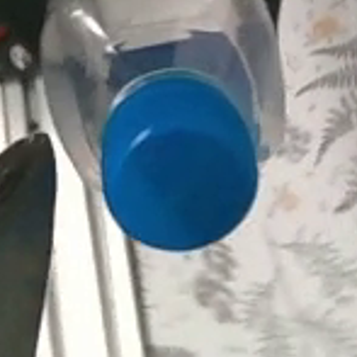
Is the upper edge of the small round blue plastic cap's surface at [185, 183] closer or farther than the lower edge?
closer
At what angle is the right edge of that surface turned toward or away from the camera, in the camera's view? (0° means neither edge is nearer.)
5° away
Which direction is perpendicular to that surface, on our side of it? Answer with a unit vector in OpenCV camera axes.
x=0.07, y=0.40, z=-0.91
